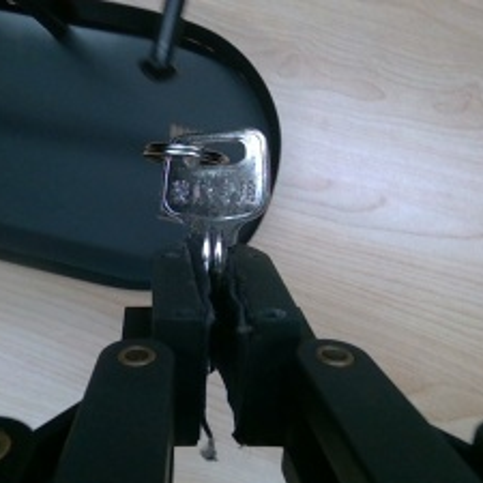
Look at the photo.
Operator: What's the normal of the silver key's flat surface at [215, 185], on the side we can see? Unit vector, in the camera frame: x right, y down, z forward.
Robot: x=0.01, y=0.07, z=-1.00
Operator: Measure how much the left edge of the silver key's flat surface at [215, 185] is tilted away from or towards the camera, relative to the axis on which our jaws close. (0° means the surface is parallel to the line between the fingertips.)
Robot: Away by 9°
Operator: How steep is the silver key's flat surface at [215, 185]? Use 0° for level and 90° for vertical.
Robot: 3°
